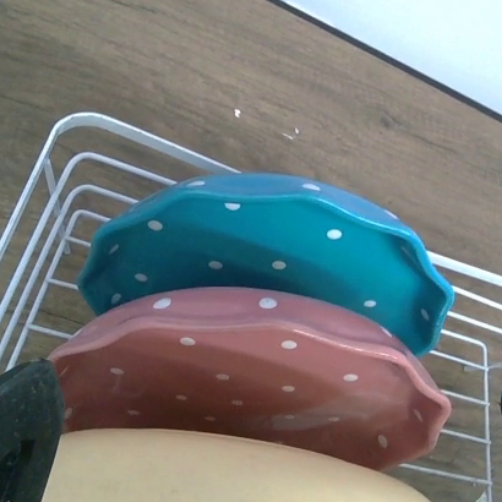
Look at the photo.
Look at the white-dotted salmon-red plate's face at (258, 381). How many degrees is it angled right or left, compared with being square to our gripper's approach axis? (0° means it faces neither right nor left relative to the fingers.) Left by 2 degrees.
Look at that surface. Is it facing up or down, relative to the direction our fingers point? Down.
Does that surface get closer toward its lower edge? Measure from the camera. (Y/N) N
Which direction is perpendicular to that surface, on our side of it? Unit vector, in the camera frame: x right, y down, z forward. (-0.08, 0.76, -0.64)
